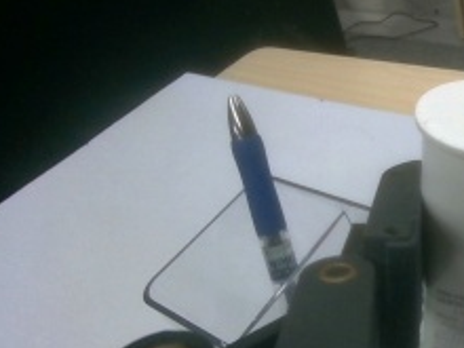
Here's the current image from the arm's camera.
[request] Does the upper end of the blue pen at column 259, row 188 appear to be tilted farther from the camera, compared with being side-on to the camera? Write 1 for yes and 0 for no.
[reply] 0
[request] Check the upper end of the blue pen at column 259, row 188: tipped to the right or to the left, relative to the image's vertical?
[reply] left
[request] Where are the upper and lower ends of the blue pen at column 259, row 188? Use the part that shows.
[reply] column 232, row 95 and column 285, row 279
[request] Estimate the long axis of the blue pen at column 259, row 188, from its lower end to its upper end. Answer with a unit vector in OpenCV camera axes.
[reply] [-0.27, -0.95, -0.14]
